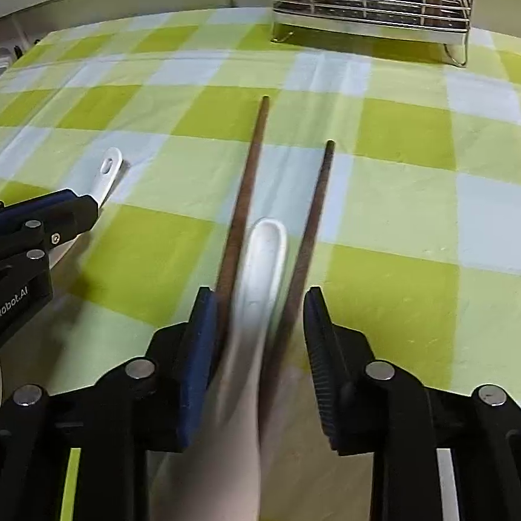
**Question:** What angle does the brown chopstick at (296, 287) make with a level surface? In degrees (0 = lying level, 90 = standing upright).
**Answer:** 0°

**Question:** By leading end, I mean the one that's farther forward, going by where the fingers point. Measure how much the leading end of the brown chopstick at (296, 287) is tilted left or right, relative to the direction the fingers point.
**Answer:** right by 20°

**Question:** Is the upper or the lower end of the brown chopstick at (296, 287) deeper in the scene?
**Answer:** upper

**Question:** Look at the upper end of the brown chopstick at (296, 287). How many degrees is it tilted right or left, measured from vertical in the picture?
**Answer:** right by 15°

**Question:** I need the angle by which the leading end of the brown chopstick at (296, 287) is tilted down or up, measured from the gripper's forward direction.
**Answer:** up by 38°

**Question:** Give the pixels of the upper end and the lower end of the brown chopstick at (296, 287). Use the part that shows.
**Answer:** (332, 140) and (253, 432)

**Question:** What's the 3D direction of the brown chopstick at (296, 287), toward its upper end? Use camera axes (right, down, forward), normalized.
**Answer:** x=0.28, y=-0.83, z=0.48

